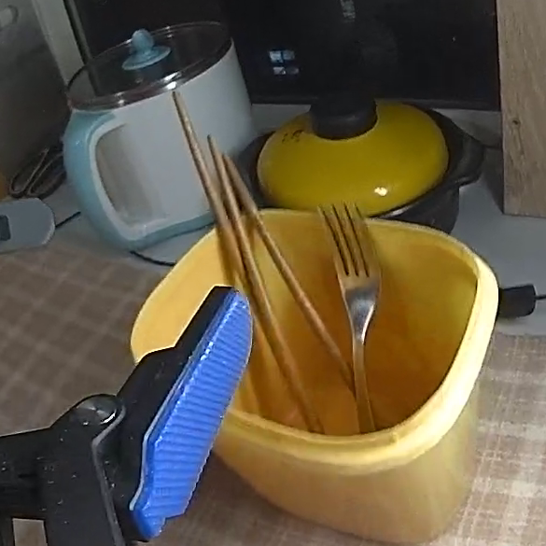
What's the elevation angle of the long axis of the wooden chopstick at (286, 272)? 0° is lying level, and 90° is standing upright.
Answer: 49°
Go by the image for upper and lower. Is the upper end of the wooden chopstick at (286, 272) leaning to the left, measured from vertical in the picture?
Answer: yes
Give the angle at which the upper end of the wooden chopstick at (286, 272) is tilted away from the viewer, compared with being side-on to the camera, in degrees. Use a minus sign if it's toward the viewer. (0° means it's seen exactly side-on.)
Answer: -1
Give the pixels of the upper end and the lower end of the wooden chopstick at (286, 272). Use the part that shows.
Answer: (222, 155) and (355, 385)
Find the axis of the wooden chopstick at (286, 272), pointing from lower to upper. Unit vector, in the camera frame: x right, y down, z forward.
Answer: x=-0.50, y=-0.87, z=0.00
